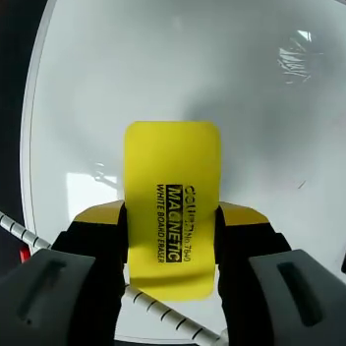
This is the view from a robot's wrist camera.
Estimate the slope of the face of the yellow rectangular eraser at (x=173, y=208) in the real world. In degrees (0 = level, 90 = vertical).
1 deg
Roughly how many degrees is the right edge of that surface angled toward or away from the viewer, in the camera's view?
2 deg away from the viewer
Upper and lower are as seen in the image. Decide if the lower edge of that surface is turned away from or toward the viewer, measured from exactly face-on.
away from the viewer
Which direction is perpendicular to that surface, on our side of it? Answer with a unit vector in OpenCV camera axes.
x=0.03, y=0.13, z=-0.99
